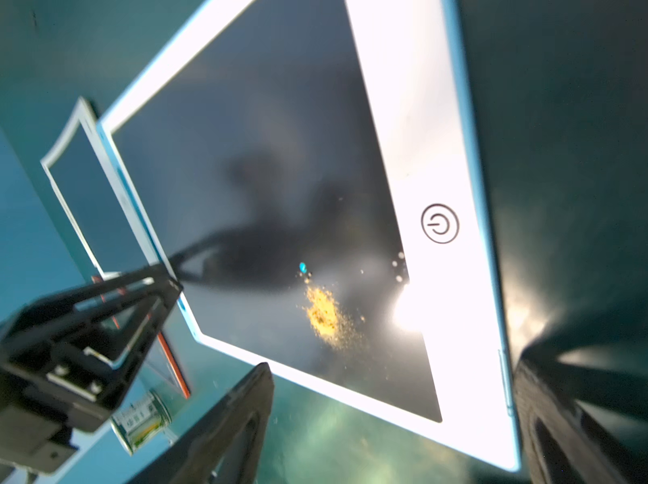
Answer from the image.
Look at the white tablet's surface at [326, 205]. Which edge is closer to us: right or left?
the right edge

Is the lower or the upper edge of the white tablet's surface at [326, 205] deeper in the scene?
the lower edge

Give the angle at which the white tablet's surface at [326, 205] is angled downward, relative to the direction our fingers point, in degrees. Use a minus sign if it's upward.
-3

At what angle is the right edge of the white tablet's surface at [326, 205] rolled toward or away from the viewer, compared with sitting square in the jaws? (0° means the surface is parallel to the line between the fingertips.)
toward the viewer by 30 deg

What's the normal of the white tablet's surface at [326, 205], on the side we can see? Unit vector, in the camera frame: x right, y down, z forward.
[-0.67, 0.37, -0.64]

